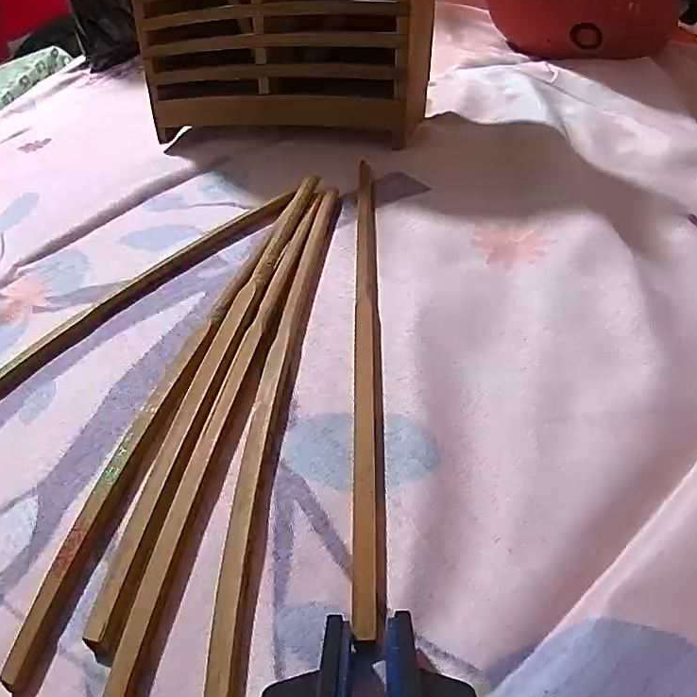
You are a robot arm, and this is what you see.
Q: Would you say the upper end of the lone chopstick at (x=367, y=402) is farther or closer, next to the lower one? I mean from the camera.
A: farther
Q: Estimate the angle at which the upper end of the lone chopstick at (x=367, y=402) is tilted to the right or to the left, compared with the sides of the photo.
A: 0 degrees
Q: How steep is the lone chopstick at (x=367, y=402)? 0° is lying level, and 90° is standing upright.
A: 0 degrees
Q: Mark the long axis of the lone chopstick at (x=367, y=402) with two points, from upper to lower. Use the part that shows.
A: (x=365, y=161) and (x=369, y=643)
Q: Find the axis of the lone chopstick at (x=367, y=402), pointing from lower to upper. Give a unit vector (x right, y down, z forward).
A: x=0.01, y=-0.70, z=0.71
